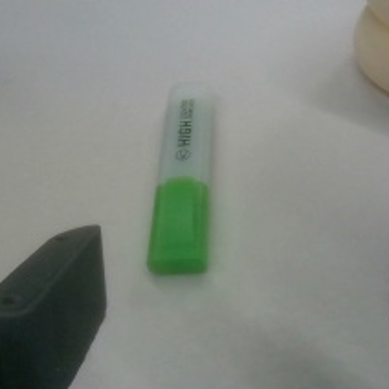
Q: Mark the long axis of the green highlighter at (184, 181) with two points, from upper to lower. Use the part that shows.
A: (192, 83) and (176, 274)
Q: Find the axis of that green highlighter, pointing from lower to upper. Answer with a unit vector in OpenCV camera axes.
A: (0.04, -0.74, 0.67)
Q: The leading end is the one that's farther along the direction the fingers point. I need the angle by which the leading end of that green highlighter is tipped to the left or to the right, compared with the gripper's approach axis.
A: right by 1°
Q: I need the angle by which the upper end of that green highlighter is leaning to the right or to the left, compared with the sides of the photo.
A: right by 5°
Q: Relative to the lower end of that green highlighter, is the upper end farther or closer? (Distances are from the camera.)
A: farther
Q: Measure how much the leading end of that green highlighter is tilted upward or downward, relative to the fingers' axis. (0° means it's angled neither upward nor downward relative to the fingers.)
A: up by 34°
